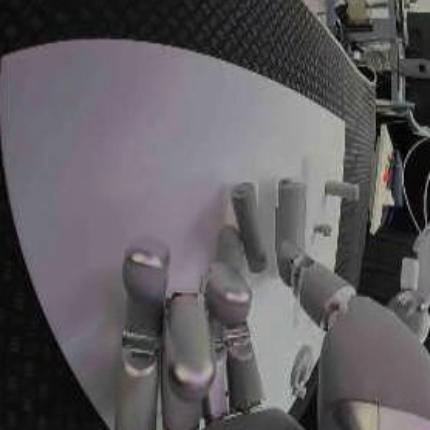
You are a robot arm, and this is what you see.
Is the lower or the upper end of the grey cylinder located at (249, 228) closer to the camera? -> Upper
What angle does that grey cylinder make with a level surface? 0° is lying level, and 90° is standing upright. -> 4 degrees
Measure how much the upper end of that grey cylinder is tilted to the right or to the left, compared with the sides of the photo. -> Left by 12 degrees
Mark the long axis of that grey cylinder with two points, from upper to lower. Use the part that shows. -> (239, 184) and (258, 272)
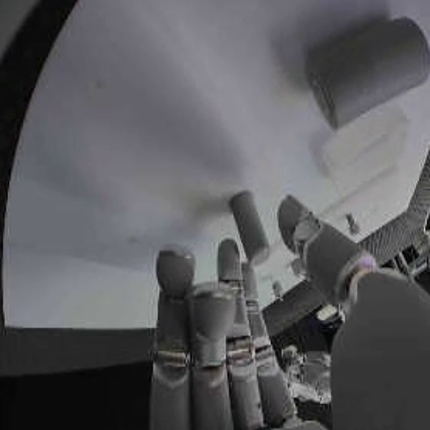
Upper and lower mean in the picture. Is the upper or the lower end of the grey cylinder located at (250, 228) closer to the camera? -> Lower
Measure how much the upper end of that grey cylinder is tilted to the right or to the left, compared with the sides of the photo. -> Left by 19 degrees
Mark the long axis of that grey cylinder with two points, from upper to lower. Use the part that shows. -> (238, 194) and (262, 262)
